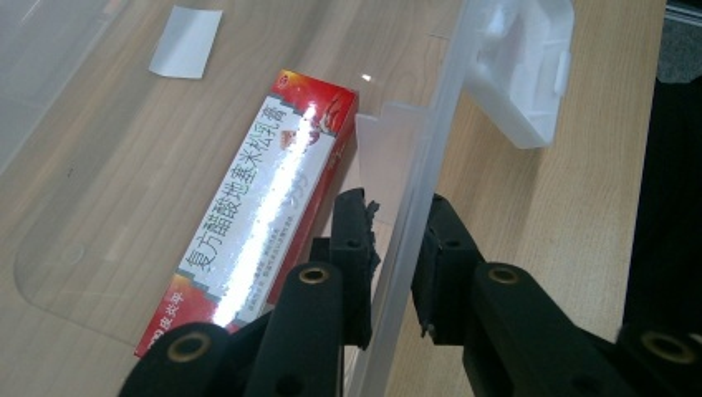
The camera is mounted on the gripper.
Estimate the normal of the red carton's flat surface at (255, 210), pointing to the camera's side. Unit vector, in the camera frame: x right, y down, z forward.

(0.00, -0.28, -0.96)

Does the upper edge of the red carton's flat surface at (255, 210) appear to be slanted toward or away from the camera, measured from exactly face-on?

Away.

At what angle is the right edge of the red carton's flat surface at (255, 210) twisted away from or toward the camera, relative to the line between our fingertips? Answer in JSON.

{"direction": "none", "degrees": 0}

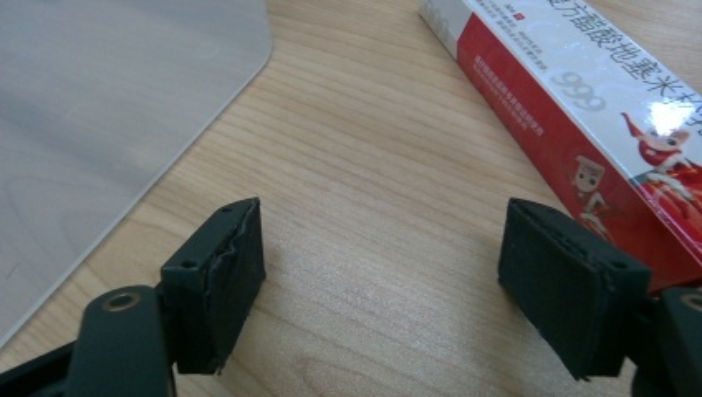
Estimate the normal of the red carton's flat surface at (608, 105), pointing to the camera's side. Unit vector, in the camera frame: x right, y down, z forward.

(-0.06, -0.49, -0.87)

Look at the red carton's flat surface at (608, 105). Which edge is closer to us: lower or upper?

Lower.

